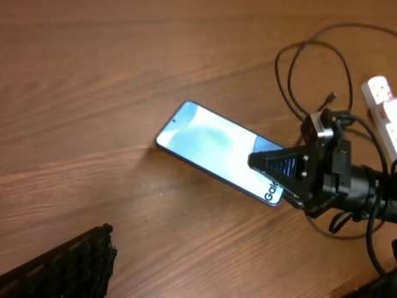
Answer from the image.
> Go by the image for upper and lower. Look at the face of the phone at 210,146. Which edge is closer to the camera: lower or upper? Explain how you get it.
Normal (right, down, forward): [0.03, -0.46, -0.89]
Result: the lower edge
